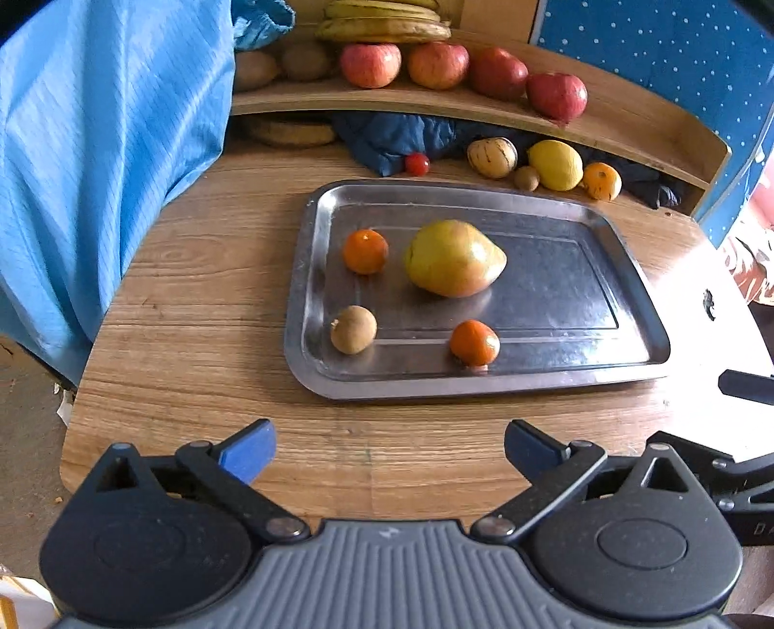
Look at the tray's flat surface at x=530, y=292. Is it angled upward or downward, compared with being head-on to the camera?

up

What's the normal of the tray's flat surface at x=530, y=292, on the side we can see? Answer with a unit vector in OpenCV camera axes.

(0.06, -0.56, -0.82)

